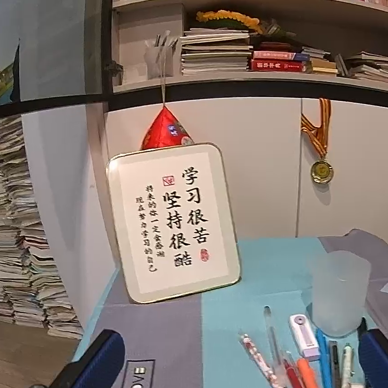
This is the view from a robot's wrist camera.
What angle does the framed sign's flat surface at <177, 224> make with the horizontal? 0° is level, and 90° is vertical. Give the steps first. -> Normal (right, down, forward): [0.14, -0.16, -0.98]
Up: [-0.09, -0.95, -0.30]
Result: 65 degrees
